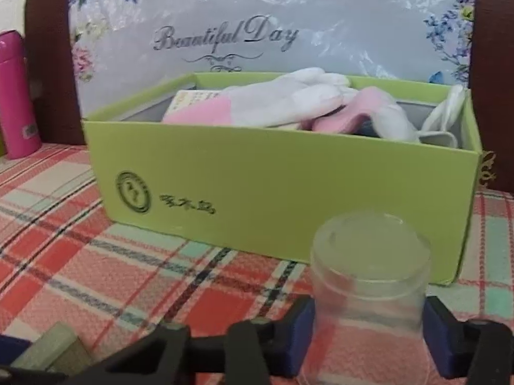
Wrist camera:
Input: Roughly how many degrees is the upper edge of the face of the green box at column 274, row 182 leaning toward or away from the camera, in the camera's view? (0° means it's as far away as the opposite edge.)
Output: toward by 30°
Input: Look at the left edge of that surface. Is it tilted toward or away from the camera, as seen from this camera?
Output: away
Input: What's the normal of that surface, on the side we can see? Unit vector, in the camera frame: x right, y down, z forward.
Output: x=-0.43, y=0.48, z=-0.76
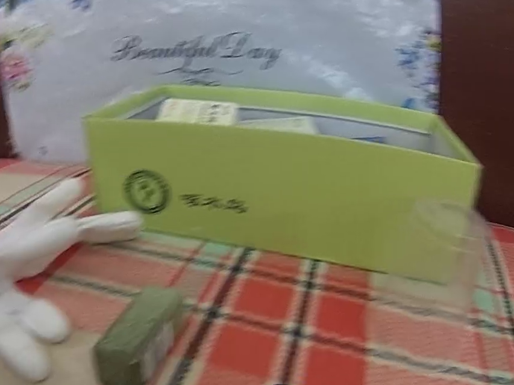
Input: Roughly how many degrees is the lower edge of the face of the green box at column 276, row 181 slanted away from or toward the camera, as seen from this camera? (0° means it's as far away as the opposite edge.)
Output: away by 22°
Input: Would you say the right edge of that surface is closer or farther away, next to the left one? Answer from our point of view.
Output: closer
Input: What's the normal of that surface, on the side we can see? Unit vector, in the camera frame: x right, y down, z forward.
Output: x=-0.20, y=0.39, z=-0.90
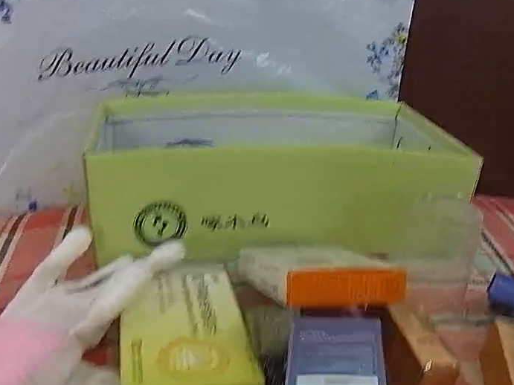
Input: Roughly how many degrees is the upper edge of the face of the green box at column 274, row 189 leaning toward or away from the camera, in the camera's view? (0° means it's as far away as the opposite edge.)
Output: toward by 25°
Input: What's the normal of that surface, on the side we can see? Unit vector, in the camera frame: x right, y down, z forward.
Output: x=0.18, y=0.41, z=-0.89
